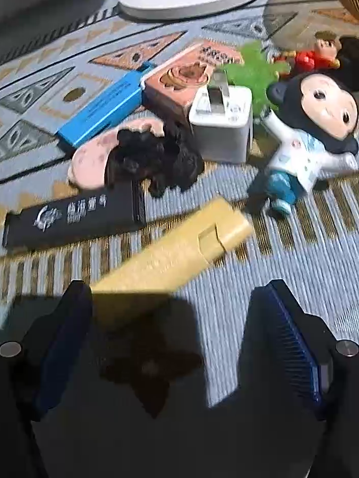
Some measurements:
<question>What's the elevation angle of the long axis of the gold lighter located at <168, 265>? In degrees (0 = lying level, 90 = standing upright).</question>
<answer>4°</answer>
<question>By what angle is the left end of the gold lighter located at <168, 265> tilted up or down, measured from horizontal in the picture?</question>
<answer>36° down</answer>
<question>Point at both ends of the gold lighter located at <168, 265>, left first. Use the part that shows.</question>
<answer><94, 317> and <240, 211></answer>
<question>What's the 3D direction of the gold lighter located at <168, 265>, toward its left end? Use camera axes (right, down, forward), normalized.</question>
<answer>[-0.80, 0.59, 0.00]</answer>
